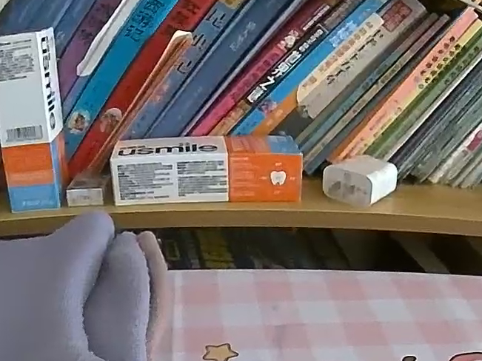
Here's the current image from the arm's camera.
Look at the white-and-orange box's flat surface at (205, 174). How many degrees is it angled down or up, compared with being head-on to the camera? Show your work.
Normal (right, down, forward): x=0.10, y=0.28, z=-0.96
Result: Down by 16°.

